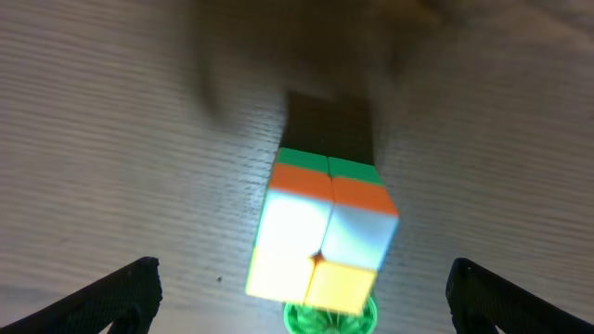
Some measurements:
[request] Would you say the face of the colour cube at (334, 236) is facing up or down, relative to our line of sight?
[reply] Down.
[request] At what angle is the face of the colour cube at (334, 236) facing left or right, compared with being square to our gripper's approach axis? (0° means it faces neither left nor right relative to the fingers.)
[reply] 2 degrees left.
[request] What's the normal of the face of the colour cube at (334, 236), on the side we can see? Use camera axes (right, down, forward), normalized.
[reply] x=-0.04, y=0.37, z=-0.93
